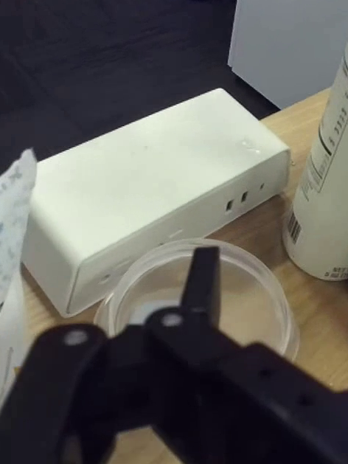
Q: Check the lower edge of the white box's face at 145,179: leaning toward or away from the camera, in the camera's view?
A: Toward
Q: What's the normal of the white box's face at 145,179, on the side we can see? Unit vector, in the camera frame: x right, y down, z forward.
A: (0.08, -0.59, -0.80)
